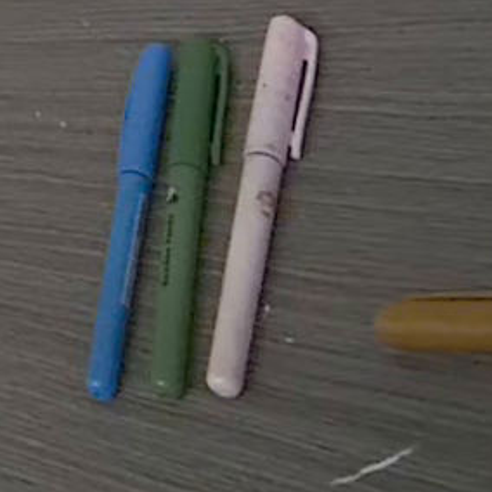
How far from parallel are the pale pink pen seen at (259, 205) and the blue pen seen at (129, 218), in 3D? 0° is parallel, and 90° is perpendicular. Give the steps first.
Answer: Ends: upper (298, 18); lower (218, 397)
Axis, lower to upper (right, down, forward): (0.23, -0.87, 0.44)
Other ends: upper (157, 43); lower (99, 401)
Other axis, lower to upper: (0.14, -0.87, 0.47)
Result: 6°.
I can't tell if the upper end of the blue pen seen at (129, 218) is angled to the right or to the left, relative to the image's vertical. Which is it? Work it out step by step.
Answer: Ends: upper (157, 43); lower (99, 401)
Result: To the right.
